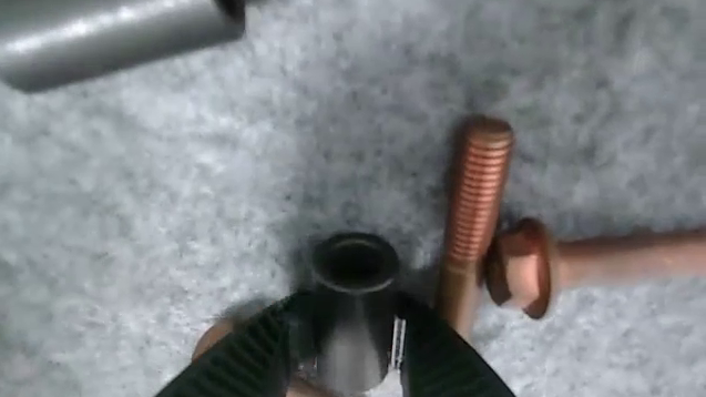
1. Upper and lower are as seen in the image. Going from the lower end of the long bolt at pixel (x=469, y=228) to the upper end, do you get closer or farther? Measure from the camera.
Closer
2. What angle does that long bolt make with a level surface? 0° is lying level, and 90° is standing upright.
5 degrees
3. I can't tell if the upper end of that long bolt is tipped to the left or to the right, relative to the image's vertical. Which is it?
Right
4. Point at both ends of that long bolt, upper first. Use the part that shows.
(x=490, y=117) and (x=449, y=336)
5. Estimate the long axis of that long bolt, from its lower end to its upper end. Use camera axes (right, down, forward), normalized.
[0.03, -0.87, -0.49]
